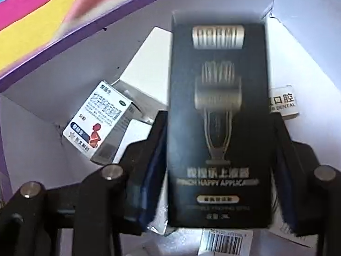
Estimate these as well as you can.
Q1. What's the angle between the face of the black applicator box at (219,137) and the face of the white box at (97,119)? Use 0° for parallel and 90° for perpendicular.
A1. 10 degrees.

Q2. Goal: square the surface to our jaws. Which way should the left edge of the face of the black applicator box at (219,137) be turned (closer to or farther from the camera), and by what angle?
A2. Turn it 3 degrees closer to the camera.

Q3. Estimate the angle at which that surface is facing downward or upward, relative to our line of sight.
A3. 1 degree up.

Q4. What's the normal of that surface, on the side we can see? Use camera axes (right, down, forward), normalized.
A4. (-0.22, -0.06, -0.97)

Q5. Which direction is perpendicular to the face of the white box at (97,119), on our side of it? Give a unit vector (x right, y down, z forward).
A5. (-0.20, -0.23, -0.95)

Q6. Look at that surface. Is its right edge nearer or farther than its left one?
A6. Nearer.

